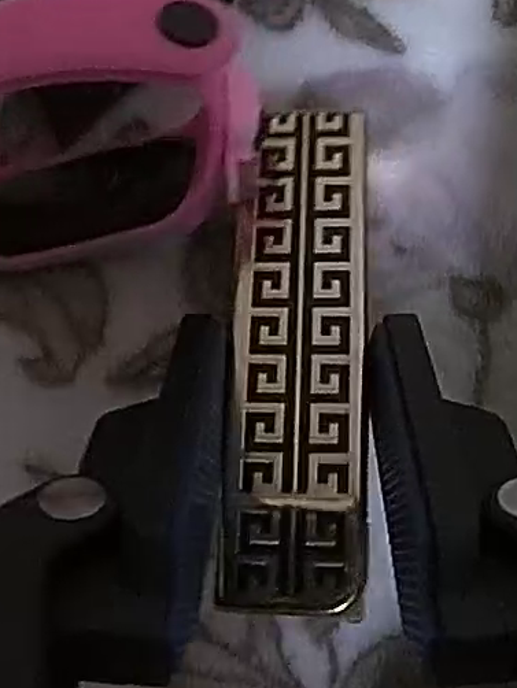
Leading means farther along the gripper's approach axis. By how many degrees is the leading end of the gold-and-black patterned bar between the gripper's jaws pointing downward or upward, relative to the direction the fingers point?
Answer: 47° upward
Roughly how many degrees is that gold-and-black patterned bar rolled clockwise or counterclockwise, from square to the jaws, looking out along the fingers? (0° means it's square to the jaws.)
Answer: 4° clockwise
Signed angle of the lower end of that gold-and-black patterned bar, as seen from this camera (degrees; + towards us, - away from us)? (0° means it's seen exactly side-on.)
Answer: 12
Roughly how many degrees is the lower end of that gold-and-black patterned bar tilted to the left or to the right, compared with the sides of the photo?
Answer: 3° to the left
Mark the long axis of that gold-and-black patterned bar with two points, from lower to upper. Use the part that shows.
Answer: (287, 613) and (309, 110)
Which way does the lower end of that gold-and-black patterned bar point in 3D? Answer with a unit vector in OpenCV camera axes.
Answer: x=-0.06, y=0.98, z=-0.21
